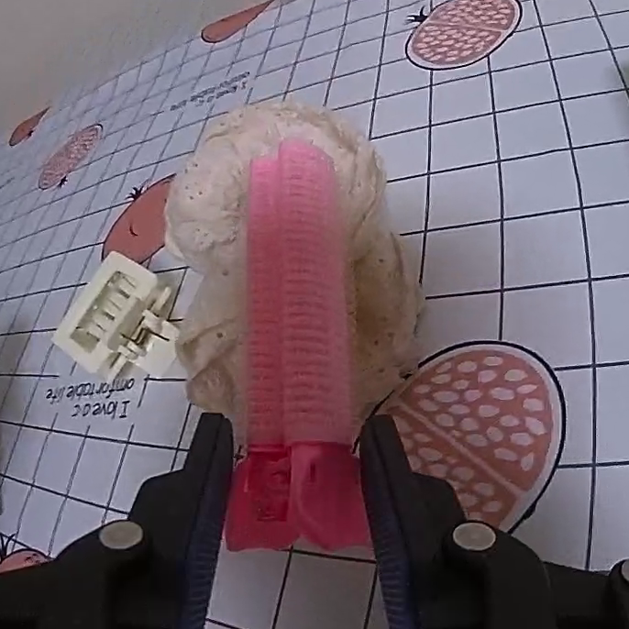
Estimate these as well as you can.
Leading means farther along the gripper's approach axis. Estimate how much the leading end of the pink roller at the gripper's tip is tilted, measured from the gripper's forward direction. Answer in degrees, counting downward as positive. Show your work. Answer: Ends: upper x=298, y=138; lower x=296, y=550
Axis, lower to upper (right, down, forward): x=-0.01, y=-0.89, z=0.45
Fingers: x=-0.04, y=-0.31, z=0.95
Result: -45
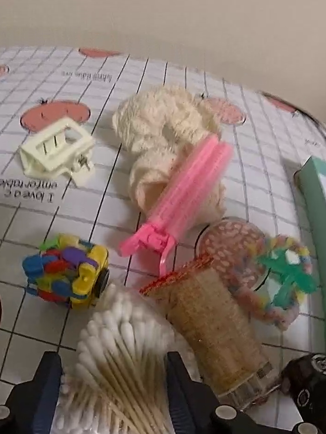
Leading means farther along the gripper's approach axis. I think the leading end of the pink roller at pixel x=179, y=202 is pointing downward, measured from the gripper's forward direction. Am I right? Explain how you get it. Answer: Ends: upper x=222, y=140; lower x=135, y=265
Axis, lower to upper (right, down, forward): x=0.54, y=-0.76, z=0.35
Fingers: x=-0.20, y=-0.02, z=0.98
Result: No.
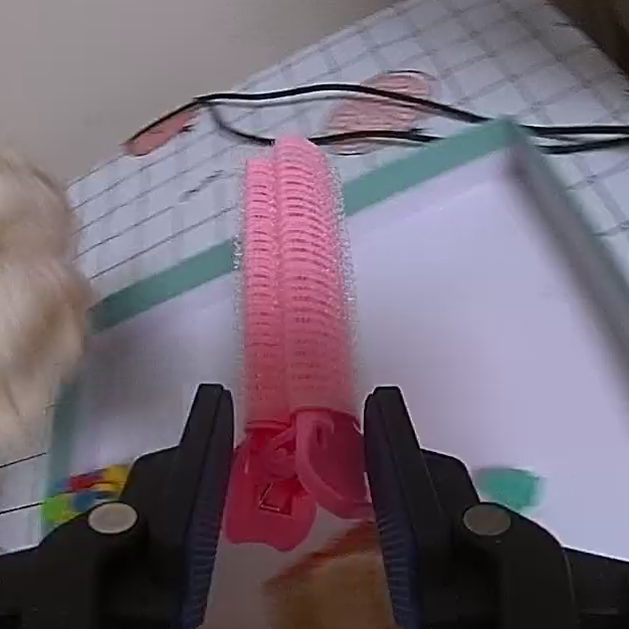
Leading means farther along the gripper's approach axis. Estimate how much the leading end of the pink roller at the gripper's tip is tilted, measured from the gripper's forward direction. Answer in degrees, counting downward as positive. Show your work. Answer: Ends: upper x=294, y=139; lower x=300, y=549
Axis, lower to upper (right, down, forward): x=-0.03, y=-0.84, z=0.54
Fingers: x=-0.04, y=-0.37, z=0.93
Result: -36
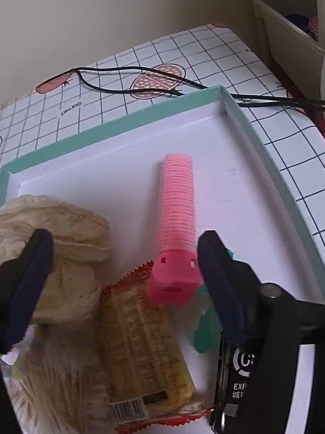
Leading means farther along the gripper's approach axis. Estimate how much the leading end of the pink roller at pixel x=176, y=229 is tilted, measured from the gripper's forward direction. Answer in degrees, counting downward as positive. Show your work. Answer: Ends: upper x=176, y=154; lower x=173, y=304
Axis, lower to upper (right, down, forward): x=0.04, y=-0.80, z=0.60
Fingers: x=-0.13, y=-0.44, z=0.89
Result: -27
